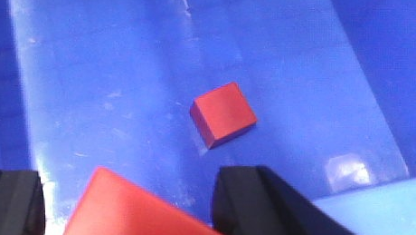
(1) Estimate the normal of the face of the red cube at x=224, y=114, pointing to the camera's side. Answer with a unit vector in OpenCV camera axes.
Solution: [0.18, -0.26, -0.95]
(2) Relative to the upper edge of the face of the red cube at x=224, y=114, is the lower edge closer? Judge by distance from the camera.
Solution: Yes
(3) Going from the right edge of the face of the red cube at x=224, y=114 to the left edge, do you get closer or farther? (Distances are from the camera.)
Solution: Closer
